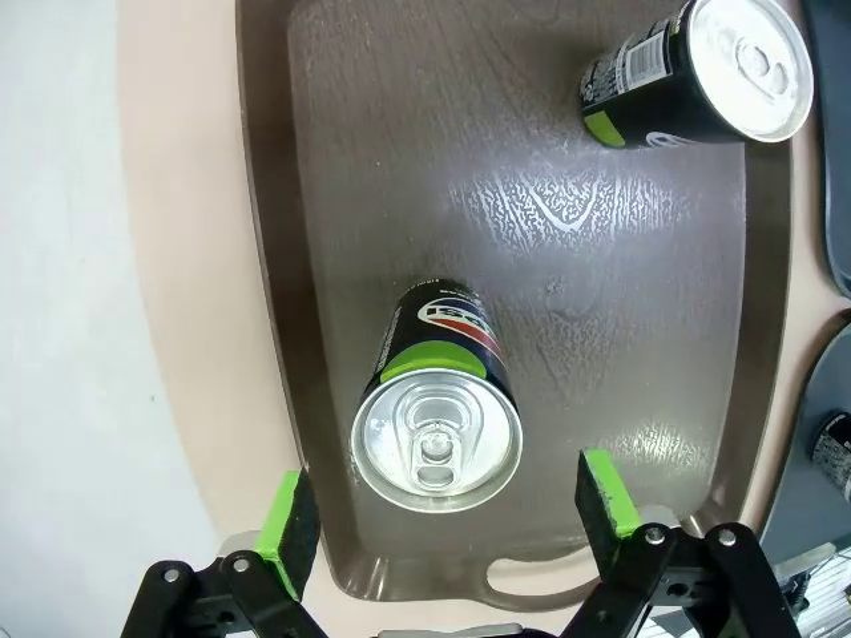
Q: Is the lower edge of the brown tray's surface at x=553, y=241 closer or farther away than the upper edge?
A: Farther away
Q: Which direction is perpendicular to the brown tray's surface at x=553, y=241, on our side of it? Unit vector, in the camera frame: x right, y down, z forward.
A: [0.00, 0.29, -0.96]
